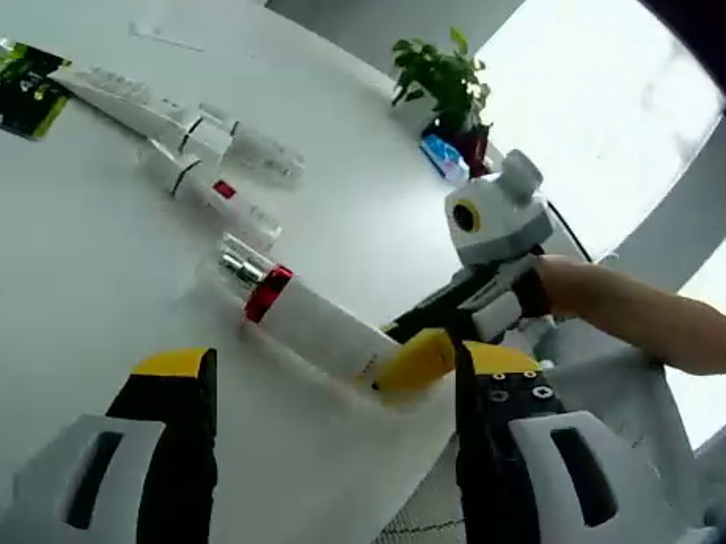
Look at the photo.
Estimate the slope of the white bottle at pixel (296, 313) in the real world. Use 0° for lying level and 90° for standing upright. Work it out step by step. Ends: right (381, 372); left (215, 248)
Axis, left to right (right, down, forward): (0.80, 0.59, 0.10)
Up: (0.65, -0.55, -0.53)
Result: 8°
